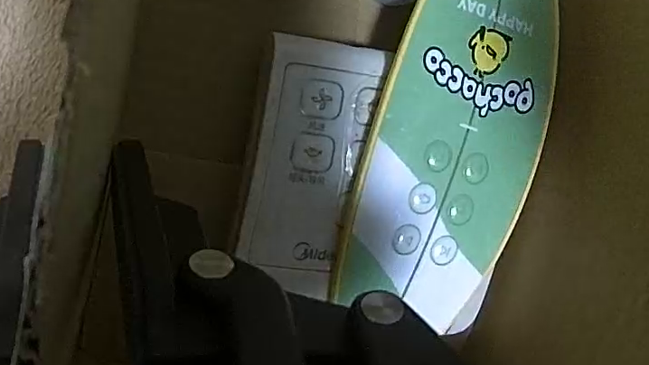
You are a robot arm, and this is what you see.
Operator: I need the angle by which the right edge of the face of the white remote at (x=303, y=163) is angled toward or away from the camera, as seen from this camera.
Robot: Away from the camera by 11°.
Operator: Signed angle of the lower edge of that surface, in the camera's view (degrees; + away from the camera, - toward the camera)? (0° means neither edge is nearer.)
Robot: 5
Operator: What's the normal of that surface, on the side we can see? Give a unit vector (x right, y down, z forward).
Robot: (0.22, 0.13, -0.97)
